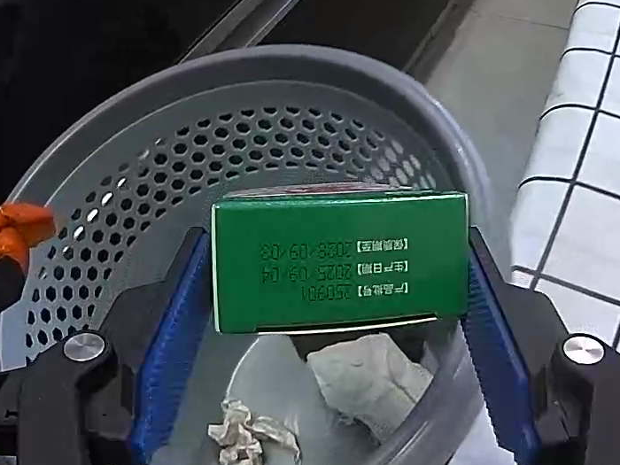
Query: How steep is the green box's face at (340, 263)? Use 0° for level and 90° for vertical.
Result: 41°
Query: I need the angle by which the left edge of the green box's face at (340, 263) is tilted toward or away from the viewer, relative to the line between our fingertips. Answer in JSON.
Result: {"direction": "toward", "degrees": 5}
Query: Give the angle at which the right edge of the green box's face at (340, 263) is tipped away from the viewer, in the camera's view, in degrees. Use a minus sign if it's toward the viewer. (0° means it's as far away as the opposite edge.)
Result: 7
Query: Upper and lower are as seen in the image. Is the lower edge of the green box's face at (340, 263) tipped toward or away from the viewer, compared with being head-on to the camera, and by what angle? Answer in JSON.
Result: {"direction": "away", "degrees": 8}
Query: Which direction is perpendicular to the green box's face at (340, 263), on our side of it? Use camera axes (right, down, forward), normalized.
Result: (0.06, 0.08, -1.00)
